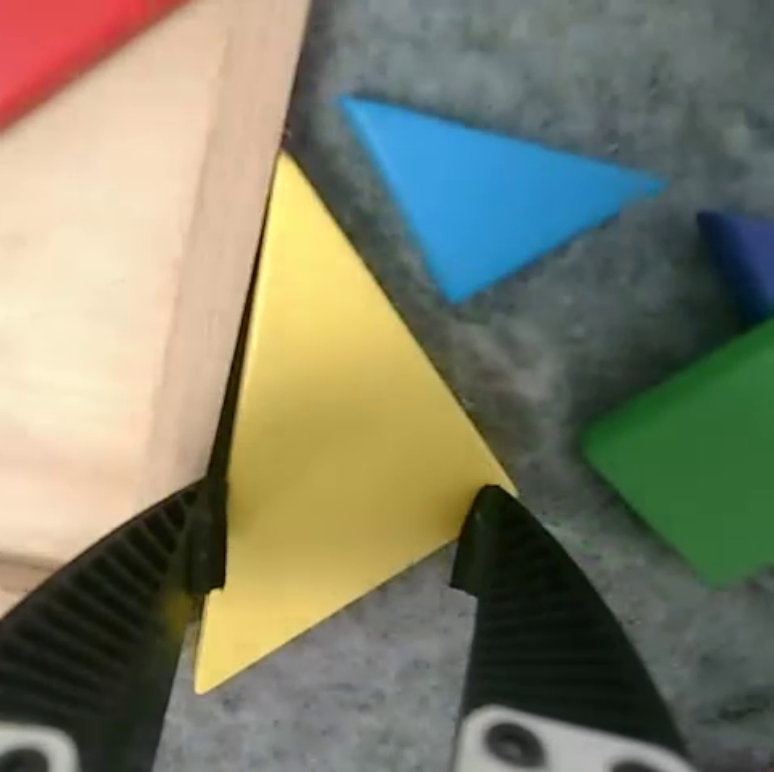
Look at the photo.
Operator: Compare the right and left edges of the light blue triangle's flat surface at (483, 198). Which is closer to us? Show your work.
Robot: Normal (right, down, forward): x=0.17, y=0.30, z=-0.94
Result: The left edge
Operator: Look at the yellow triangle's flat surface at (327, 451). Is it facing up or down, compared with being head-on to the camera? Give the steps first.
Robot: Normal (right, down, forward): x=0.18, y=0.31, z=-0.93
Result: Down
